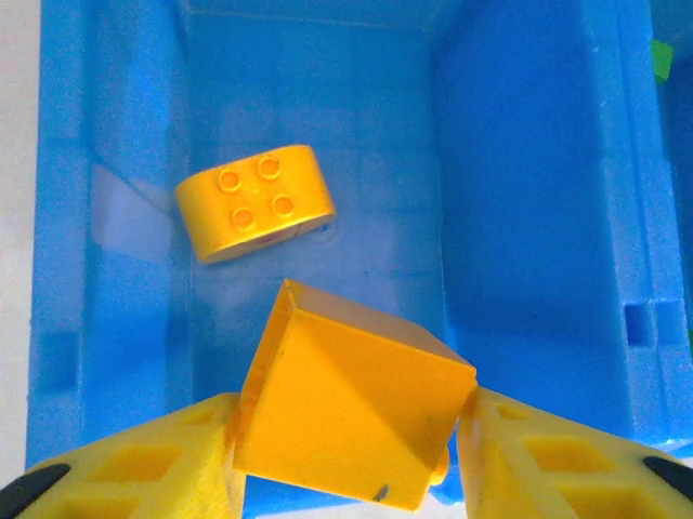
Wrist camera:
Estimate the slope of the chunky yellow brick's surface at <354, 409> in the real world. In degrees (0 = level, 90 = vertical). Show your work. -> Normal (right, down, forward): x=0.18, y=0.13, z=-0.98
Up: x=0.16, y=-0.09, z=-0.98
Result: 13 degrees
